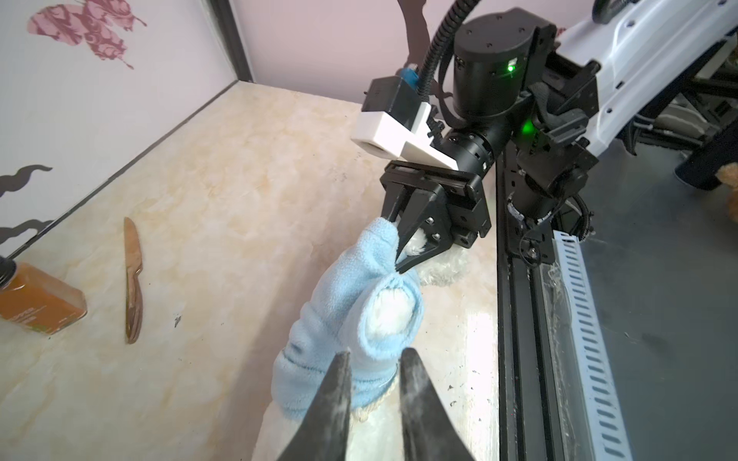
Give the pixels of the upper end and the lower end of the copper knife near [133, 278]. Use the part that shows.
[131, 217] and [135, 342]
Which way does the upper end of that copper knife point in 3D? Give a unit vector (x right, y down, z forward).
x=-0.51, y=-0.69, z=0.51
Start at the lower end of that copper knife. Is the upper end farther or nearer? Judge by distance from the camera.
farther
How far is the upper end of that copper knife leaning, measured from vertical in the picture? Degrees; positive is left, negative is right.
2
